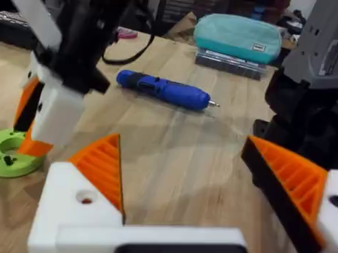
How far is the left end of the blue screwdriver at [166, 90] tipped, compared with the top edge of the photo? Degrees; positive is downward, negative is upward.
-17

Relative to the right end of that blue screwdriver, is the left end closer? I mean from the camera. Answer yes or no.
no

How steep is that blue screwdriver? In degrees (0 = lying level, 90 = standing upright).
2°

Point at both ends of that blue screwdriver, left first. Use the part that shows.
[117, 75] and [218, 106]

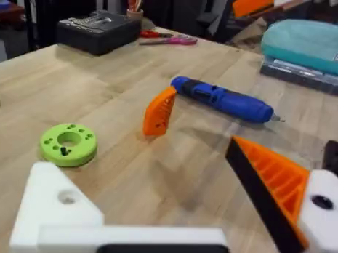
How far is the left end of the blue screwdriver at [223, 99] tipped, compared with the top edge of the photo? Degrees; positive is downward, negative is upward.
-20

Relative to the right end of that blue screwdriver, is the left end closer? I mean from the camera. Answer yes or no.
no

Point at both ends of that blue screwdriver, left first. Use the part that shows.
[172, 81] and [281, 120]

